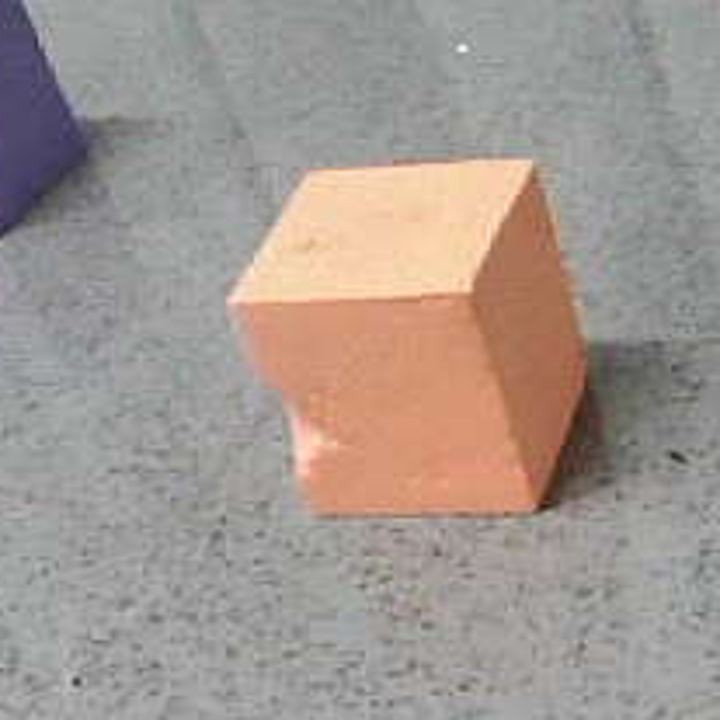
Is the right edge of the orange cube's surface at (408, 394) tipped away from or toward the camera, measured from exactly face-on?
toward
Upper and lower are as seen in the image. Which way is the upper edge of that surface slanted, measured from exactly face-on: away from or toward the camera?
toward
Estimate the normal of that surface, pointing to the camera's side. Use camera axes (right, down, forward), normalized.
[-0.30, 0.58, -0.76]
